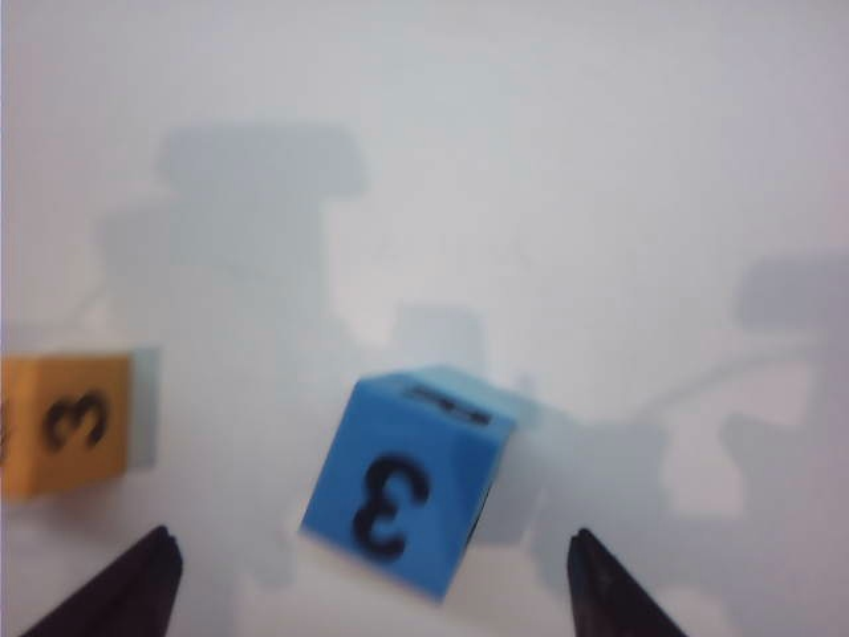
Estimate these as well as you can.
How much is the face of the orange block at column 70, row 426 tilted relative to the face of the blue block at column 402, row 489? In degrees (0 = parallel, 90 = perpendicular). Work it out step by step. Normal (right, down, forward): [0.96, 0.02, -0.28]
Other normal: [-0.26, -0.08, -0.96]
Result: 89°
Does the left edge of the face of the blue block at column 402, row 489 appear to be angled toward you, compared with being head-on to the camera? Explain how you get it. Normal (right, down, forward): [-0.26, -0.08, -0.96]
Result: No
